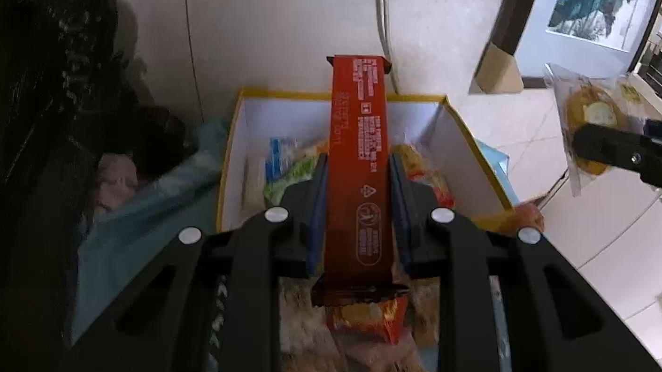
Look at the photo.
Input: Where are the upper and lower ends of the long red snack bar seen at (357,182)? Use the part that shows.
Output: (354,55) and (361,307)
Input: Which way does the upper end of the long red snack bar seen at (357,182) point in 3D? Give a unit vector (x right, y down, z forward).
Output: [0.01, -0.96, 0.27]
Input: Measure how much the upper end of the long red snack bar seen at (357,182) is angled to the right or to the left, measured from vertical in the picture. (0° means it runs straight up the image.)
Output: 2 degrees to the left
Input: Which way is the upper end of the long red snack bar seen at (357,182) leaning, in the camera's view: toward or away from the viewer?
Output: Away from the viewer
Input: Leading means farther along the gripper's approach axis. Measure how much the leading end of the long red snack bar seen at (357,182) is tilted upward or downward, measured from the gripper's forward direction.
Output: 40 degrees upward
